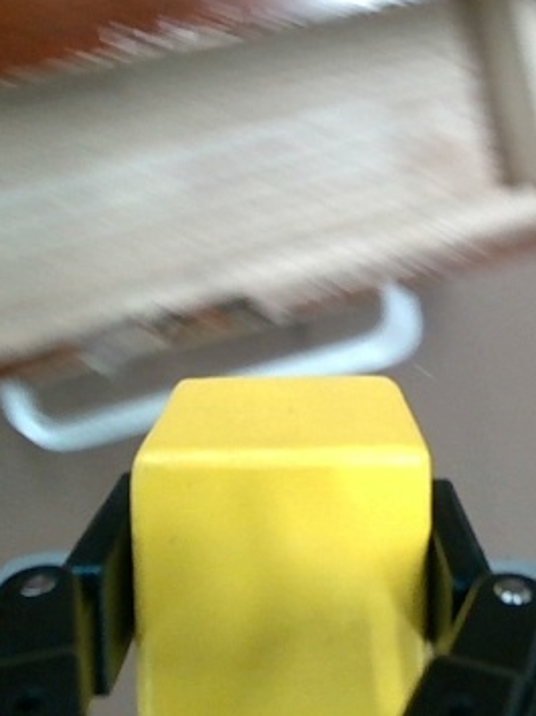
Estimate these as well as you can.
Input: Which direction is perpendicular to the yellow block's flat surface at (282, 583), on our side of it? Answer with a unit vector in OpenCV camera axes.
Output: (-0.05, 0.19, -0.98)
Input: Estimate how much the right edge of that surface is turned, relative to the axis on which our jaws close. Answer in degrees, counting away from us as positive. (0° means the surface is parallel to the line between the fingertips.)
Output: 2
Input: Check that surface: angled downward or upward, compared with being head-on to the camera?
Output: down
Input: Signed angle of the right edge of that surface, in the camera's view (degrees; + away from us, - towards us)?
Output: -1
